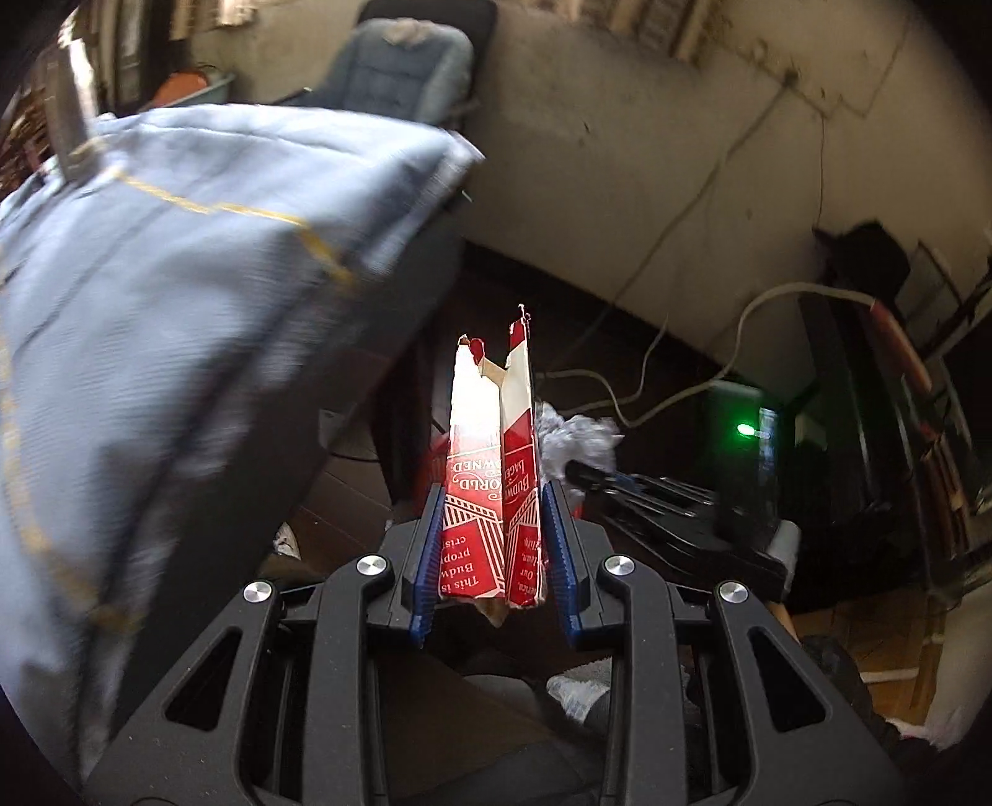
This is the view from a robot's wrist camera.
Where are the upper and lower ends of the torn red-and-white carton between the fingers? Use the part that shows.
[490, 308] and [493, 621]
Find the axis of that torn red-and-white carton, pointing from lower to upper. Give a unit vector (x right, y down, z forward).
[-0.01, -0.77, 0.64]
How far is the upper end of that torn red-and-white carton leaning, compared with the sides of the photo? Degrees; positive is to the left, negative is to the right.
1
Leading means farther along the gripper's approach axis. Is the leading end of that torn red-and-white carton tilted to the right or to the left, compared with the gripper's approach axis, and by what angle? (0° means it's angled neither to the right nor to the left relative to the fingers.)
Left by 1 deg
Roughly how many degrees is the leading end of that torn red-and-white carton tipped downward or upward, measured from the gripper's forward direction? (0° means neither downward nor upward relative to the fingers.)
Up by 34 deg
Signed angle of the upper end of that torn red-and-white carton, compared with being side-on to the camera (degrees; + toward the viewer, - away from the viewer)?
-37
